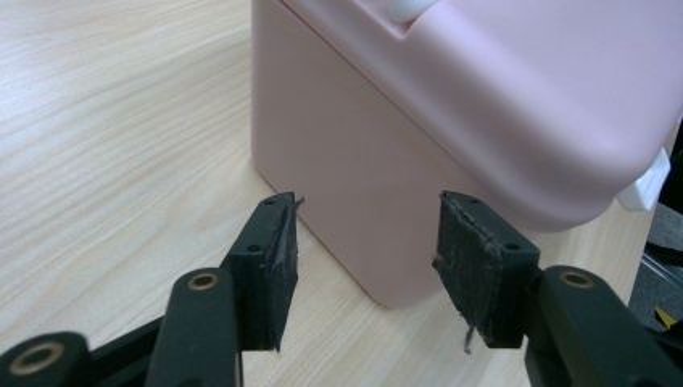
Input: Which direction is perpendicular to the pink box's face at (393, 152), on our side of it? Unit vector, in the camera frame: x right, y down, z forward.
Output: x=-0.67, y=0.51, z=-0.54
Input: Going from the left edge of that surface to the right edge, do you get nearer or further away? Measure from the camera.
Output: Nearer
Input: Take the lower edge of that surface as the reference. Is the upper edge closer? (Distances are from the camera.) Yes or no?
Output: Yes
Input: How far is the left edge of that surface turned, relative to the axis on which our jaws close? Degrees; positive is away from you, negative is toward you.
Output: 42
